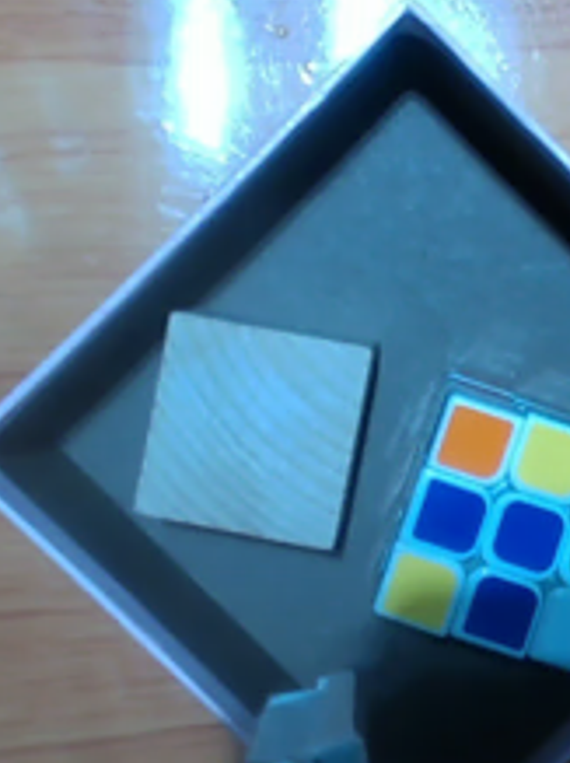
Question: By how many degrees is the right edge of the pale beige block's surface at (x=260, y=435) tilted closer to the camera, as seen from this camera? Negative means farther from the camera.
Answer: 4

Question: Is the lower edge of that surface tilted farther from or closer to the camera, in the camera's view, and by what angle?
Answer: 5 degrees farther

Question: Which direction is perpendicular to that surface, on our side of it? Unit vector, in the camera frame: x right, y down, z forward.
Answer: [-0.06, 0.06, -1.00]

